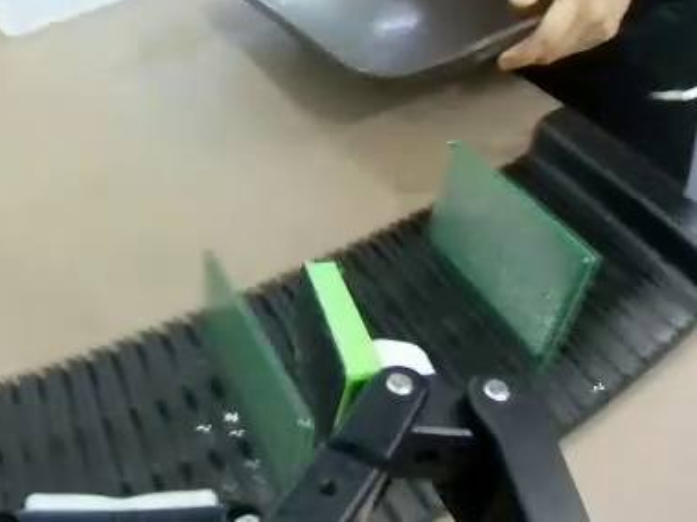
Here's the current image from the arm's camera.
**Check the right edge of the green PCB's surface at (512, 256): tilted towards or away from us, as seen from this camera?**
towards

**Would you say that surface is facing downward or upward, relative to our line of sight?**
down

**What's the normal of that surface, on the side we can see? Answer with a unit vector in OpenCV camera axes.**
[-0.86, 0.25, -0.45]

